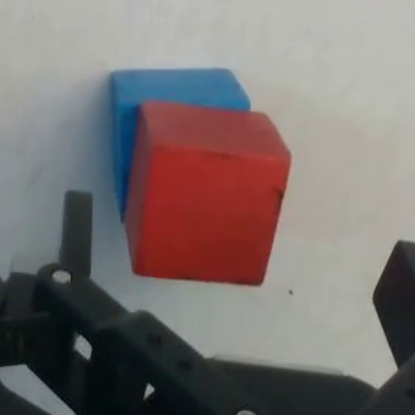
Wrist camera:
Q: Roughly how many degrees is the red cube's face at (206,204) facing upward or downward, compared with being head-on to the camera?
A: down by 25 deg
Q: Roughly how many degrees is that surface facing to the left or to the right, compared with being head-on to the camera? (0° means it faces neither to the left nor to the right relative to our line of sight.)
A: right by 6 deg
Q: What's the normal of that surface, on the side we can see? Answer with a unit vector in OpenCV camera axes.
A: x=0.10, y=0.43, z=-0.90
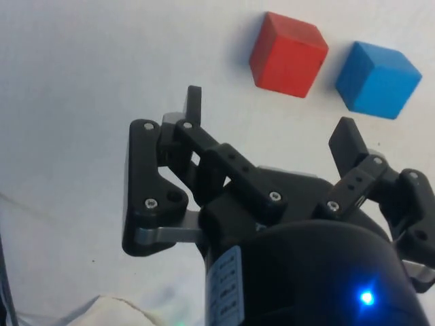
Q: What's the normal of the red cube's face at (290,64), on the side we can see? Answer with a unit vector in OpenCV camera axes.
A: x=0.02, y=0.68, z=-0.74
